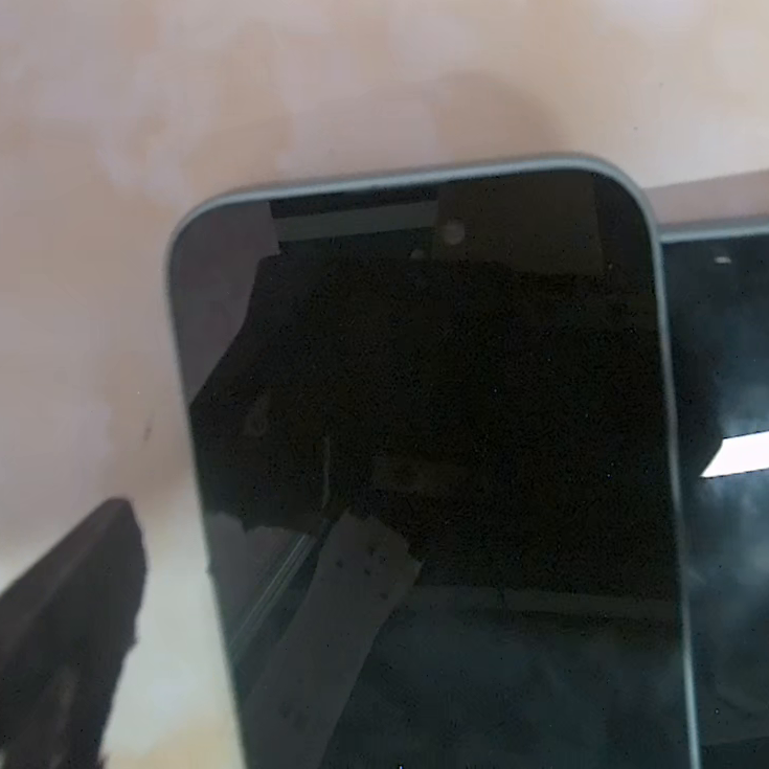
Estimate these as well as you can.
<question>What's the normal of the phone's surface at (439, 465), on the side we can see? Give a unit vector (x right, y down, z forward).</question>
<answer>x=-0.04, y=0.42, z=-0.91</answer>
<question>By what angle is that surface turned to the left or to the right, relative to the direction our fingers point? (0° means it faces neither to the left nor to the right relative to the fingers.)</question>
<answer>to the right by 3°</answer>
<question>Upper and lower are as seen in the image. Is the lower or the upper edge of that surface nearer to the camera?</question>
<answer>the upper edge</answer>
